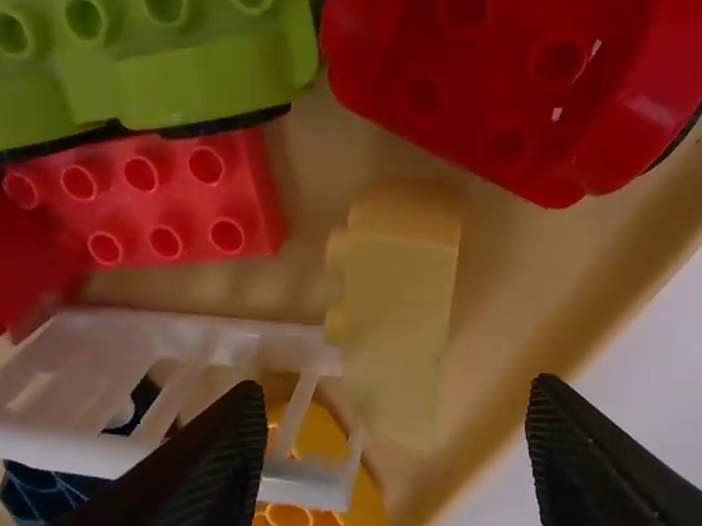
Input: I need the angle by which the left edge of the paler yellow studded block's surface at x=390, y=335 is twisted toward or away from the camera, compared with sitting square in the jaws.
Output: 13° away.
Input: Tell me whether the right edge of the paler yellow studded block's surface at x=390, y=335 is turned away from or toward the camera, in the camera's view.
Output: Toward.
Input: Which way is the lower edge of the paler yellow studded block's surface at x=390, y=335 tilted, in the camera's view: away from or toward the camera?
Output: Away.
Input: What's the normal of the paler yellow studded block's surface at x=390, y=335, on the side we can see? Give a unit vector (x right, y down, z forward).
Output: x=-0.30, y=0.45, z=-0.85
